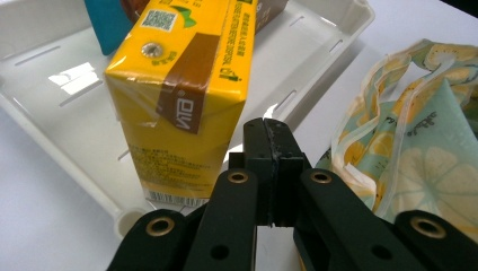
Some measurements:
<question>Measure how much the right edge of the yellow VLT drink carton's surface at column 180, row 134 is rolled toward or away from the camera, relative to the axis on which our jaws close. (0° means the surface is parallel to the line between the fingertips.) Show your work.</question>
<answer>Normal (right, down, forward): x=-0.07, y=0.81, z=-0.59
Line between the fingertips: x=1.00, y=0.00, z=0.00
Result: Toward by 4°</answer>
